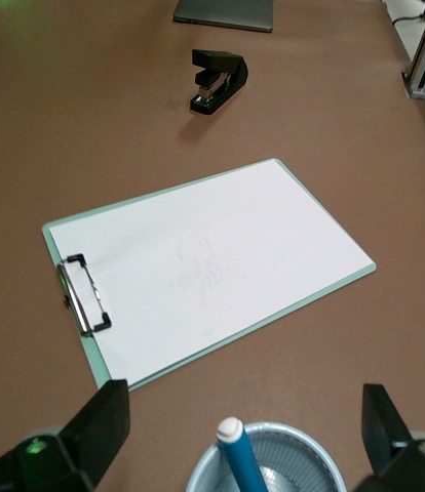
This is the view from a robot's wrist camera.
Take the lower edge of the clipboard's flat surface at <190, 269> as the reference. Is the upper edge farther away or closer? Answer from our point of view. Farther away
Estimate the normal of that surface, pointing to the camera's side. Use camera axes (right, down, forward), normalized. x=0.01, y=-0.65, z=-0.76
